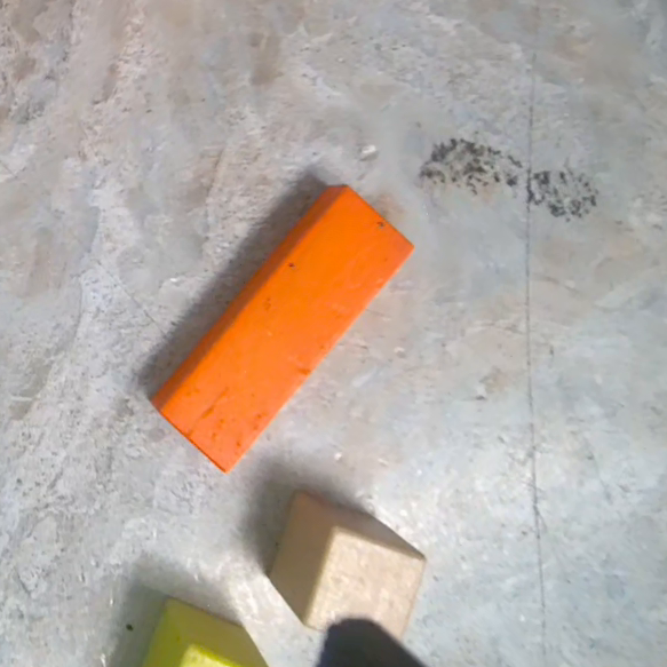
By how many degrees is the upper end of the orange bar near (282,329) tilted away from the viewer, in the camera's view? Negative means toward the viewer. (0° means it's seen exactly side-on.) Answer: 7
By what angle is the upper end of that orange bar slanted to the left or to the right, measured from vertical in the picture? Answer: 40° right
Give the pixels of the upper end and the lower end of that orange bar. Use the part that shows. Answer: (380,211) and (189,441)
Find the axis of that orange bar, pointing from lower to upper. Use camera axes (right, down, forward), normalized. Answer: x=0.63, y=-0.76, z=0.15
